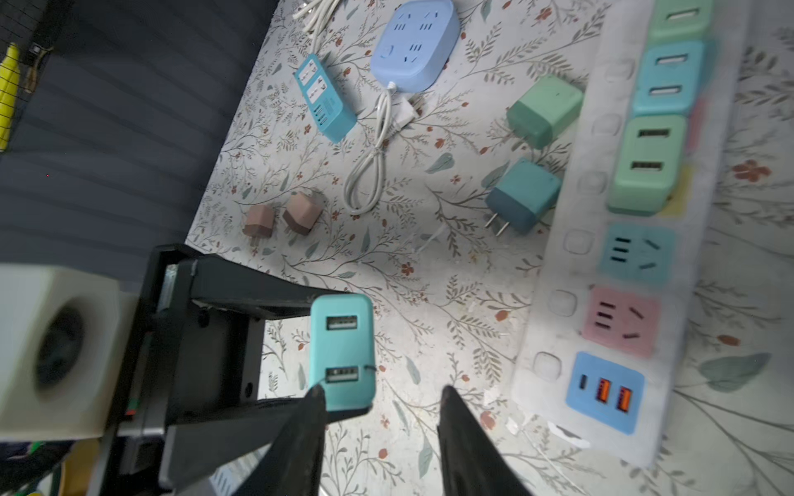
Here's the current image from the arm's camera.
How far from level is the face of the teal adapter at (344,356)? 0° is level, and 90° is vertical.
38°
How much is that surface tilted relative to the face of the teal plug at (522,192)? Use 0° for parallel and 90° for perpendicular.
37°
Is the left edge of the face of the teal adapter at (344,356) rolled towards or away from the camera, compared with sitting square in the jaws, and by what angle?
towards by 5°
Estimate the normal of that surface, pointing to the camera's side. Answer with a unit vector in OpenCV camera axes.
x=0.14, y=-0.33, z=-0.93
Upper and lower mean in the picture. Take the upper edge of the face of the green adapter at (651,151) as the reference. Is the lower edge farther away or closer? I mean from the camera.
closer
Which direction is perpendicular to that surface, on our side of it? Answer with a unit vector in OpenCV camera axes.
x=-0.51, y=-0.22, z=-0.83
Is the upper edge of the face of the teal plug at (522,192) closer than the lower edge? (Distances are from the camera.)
no
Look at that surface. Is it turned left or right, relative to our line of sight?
left
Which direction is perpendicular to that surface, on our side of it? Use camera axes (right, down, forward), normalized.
x=-0.49, y=-0.26, z=-0.83
